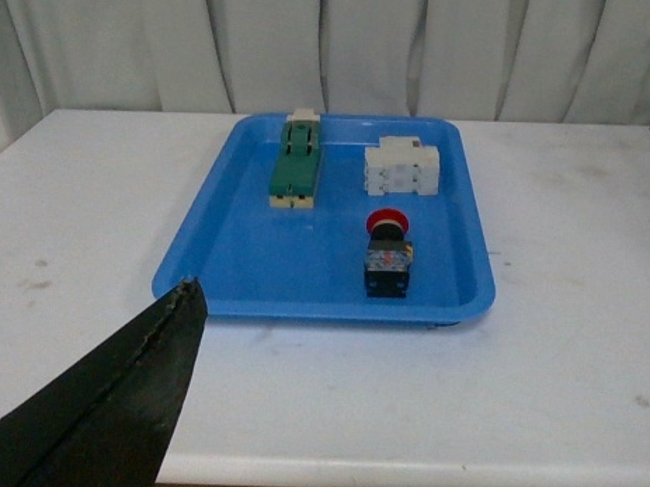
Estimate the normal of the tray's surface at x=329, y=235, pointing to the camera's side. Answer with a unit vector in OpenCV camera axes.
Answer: [-0.03, -0.78, -0.63]
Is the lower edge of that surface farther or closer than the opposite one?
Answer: Closer.
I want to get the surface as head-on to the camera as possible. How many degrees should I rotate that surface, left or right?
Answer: Turn it 3 degrees right.
